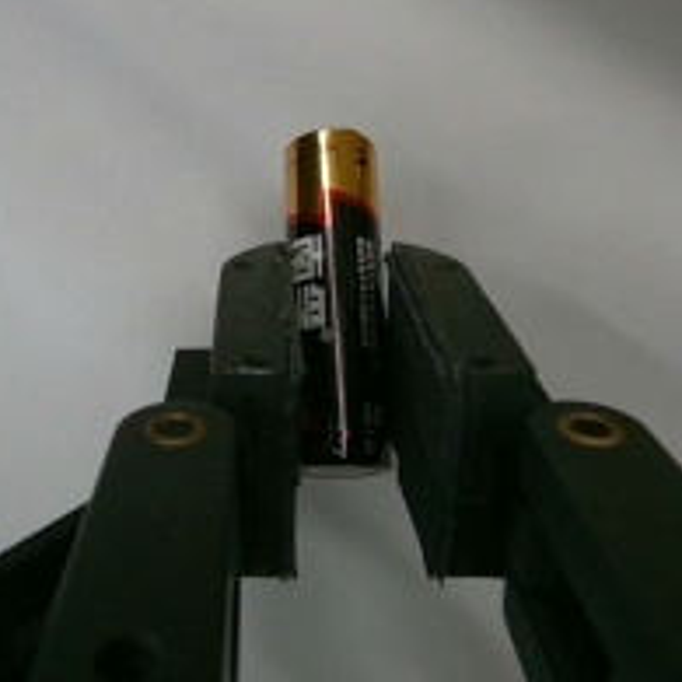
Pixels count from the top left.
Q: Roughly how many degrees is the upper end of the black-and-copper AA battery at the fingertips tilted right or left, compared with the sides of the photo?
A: Left by 2°.
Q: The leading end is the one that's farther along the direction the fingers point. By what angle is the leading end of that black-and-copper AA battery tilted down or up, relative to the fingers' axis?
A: Up by 57°.
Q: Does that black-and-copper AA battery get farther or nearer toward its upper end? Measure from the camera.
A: Farther.
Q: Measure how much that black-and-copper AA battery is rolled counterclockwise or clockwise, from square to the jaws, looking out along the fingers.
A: Counterclockwise by 1°.
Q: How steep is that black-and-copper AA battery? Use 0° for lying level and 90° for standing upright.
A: 10°.
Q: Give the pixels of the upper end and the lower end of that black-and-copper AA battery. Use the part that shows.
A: [331, 130] and [341, 474]
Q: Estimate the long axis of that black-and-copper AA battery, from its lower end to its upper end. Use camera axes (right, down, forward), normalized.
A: (-0.03, -0.99, 0.16)
